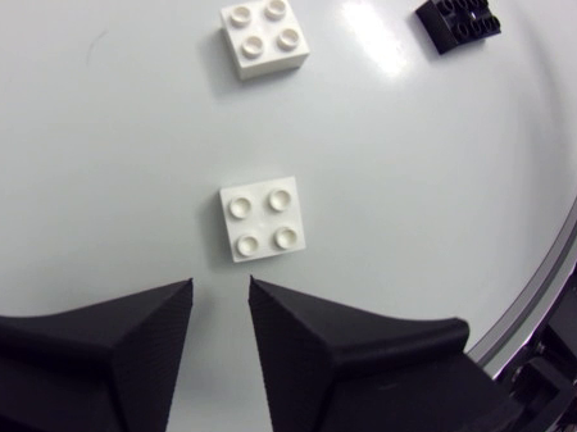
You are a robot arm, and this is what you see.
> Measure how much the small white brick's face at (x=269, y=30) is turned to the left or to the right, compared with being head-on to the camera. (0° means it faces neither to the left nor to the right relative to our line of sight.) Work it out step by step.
Normal (right, down, forward): x=0.18, y=0.19, z=-0.97
Result: 7° to the right.
